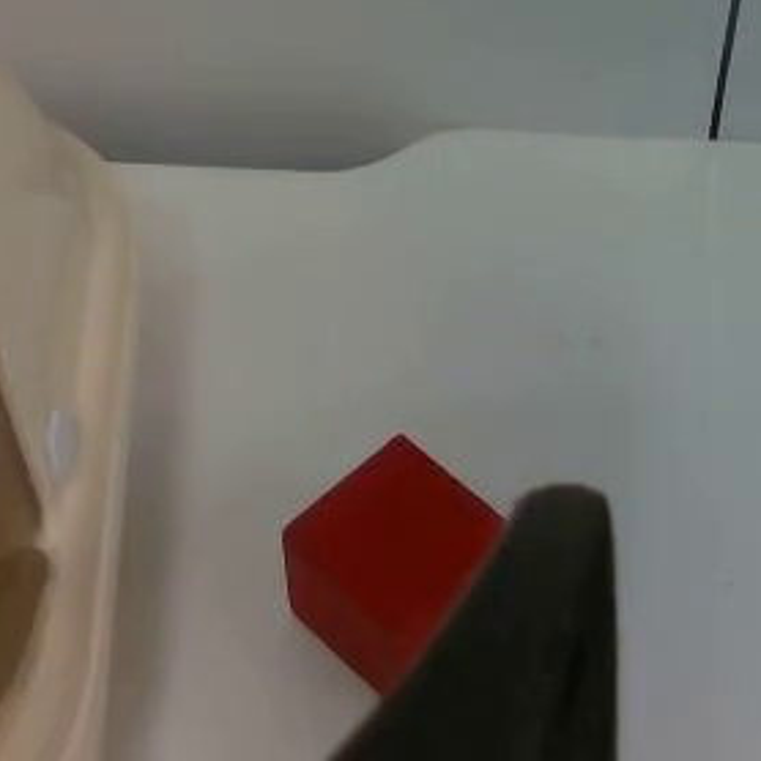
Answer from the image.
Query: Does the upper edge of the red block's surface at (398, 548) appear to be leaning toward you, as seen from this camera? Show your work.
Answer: Normal (right, down, forward): x=-0.03, y=-0.61, z=-0.79
Result: No
